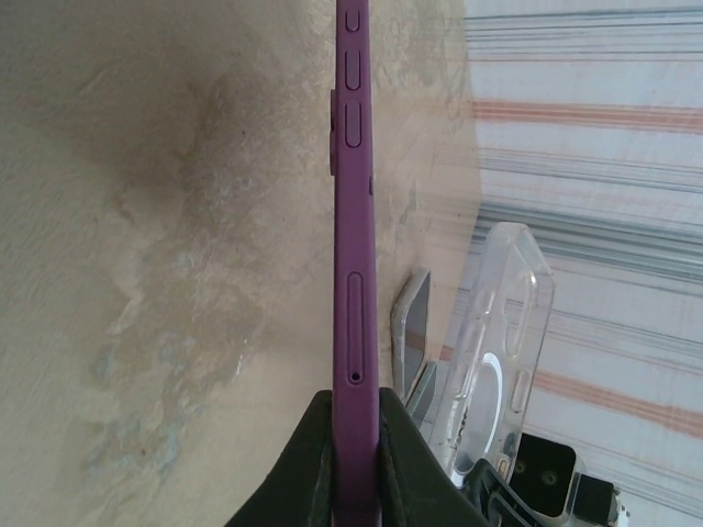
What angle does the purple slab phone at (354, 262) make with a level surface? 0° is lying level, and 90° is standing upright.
19 deg.

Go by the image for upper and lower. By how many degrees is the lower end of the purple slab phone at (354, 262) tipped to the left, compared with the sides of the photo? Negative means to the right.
-1

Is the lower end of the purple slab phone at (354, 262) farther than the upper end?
No.

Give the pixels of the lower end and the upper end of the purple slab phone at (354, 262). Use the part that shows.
(359, 526) and (349, 0)

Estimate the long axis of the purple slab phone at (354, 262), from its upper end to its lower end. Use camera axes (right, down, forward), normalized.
x=0.02, y=0.96, z=-0.29

